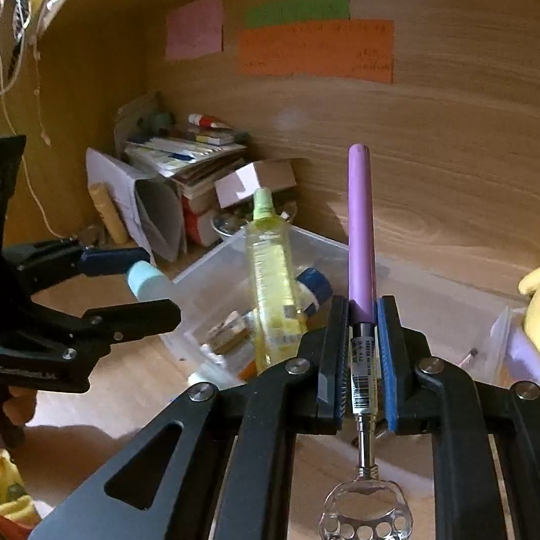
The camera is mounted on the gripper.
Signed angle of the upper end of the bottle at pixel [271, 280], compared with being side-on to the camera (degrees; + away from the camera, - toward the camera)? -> 32
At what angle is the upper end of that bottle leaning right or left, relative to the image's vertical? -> 6 degrees left.
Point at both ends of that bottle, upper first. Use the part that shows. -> [265, 187] and [283, 371]
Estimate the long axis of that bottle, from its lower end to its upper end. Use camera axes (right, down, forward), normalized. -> [-0.07, -0.86, 0.51]
